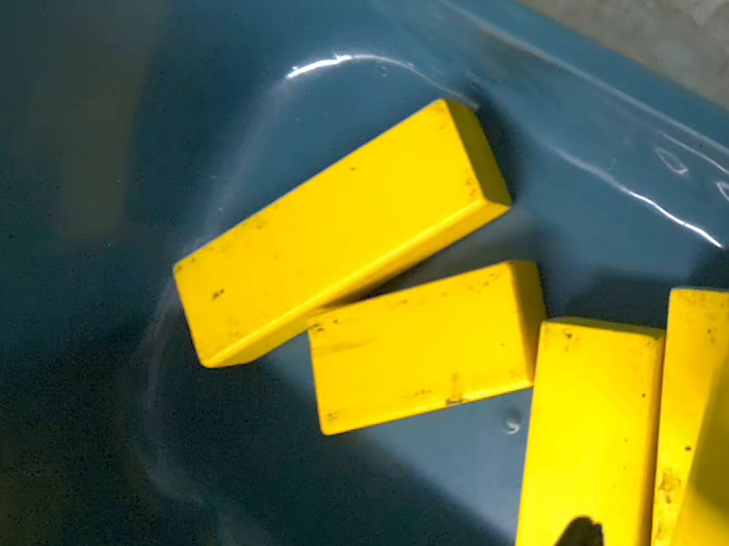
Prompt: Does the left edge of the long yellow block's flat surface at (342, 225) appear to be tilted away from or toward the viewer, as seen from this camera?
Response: away from the viewer

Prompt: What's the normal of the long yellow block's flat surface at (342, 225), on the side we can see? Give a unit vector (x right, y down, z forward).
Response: (-0.64, -0.04, -0.77)

